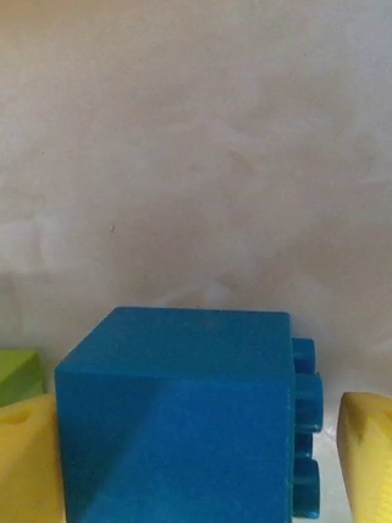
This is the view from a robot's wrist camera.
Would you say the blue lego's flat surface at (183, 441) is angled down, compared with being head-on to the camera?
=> Yep.
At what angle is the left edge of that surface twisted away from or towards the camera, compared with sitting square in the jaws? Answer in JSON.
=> {"direction": "away", "degrees": 6}
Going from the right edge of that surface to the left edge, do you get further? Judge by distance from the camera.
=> Yep.
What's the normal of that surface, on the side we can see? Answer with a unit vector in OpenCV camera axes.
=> (-0.12, 0.19, -0.97)
